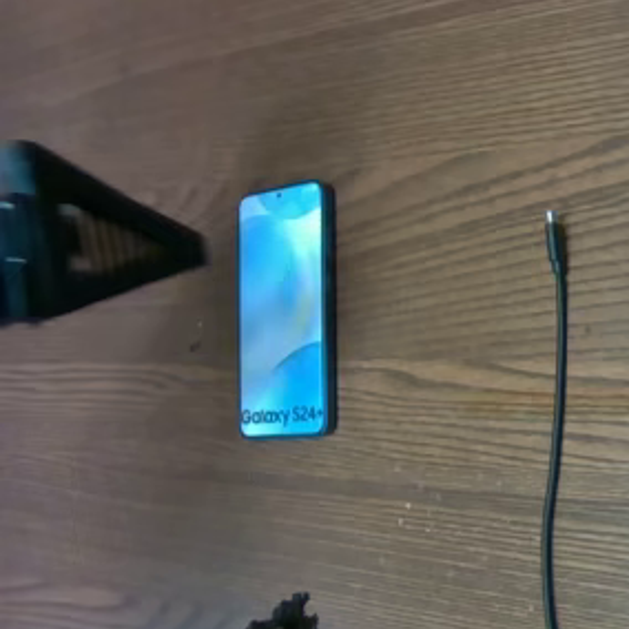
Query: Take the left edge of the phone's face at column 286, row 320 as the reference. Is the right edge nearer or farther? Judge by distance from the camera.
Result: Nearer.
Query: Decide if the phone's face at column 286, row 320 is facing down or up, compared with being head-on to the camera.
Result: Up.
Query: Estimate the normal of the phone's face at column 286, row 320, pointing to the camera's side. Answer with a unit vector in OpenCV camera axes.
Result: [-0.75, -0.11, -0.65]
